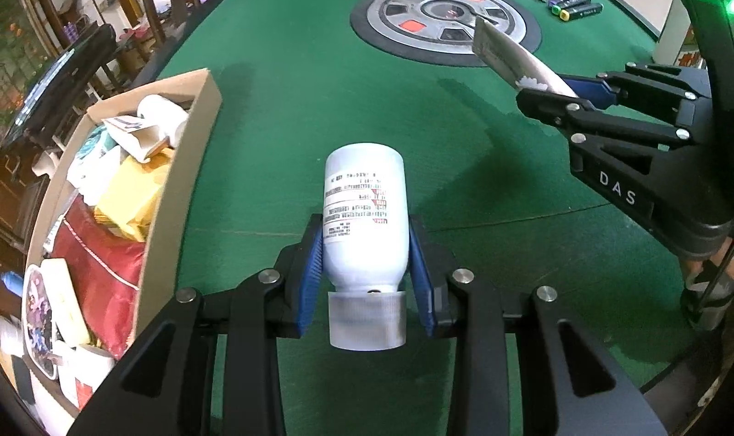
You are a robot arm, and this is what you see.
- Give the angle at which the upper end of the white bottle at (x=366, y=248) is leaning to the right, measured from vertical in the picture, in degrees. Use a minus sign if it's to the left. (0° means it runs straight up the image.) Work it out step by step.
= Ends: upper (x=364, y=143); lower (x=369, y=350)
Result: -1
